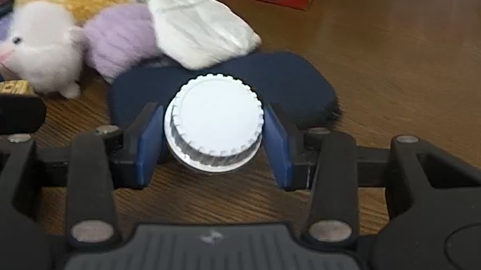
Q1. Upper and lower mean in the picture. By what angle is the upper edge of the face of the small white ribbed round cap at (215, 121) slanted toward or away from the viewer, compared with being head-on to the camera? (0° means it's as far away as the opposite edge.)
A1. Away from the viewer by 26 deg

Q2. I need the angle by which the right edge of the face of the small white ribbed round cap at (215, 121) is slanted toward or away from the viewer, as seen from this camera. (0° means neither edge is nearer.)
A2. Away from the viewer by 6 deg

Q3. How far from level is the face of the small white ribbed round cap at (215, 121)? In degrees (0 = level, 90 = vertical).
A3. 23 deg

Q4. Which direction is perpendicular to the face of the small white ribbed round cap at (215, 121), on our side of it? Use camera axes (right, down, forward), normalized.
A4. x=0.14, y=-0.41, z=-0.90

